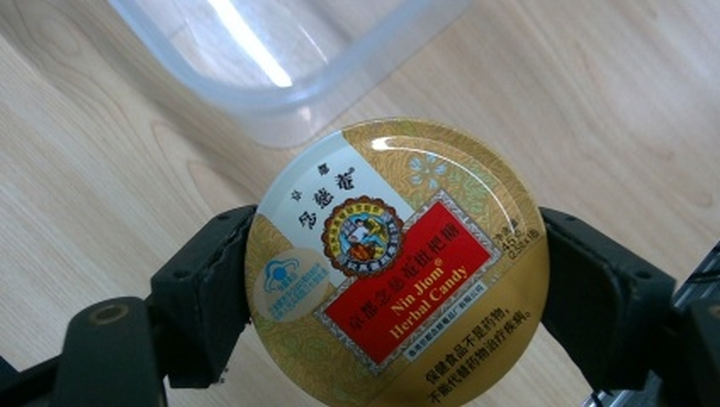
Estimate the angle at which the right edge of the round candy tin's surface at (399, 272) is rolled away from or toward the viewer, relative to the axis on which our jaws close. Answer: 1° toward the viewer
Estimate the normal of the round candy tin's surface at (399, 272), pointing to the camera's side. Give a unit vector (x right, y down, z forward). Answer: (-0.01, 0.07, -1.00)
